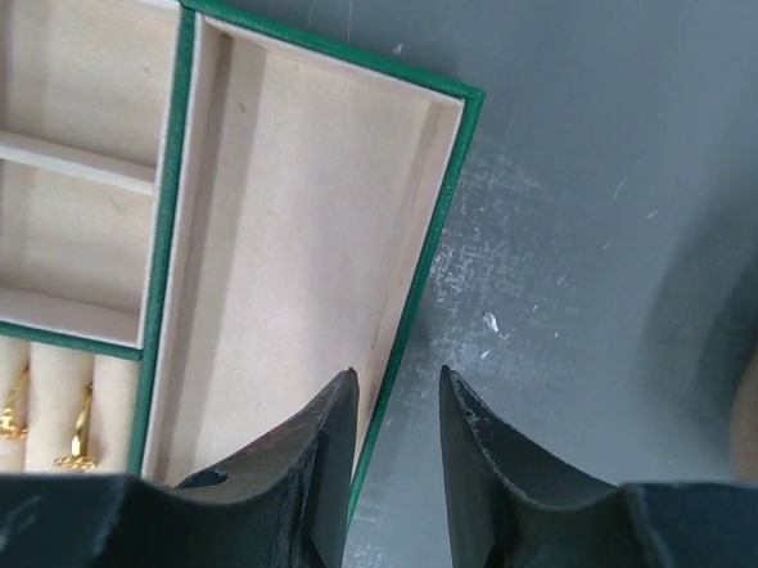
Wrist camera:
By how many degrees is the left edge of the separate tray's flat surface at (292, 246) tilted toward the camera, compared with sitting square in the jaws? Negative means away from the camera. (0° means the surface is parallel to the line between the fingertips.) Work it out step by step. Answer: Normal (right, down, forward): [0.03, 0.29, -0.96]
Line between the fingertips: [1.00, 0.01, -0.05]
Result: 4
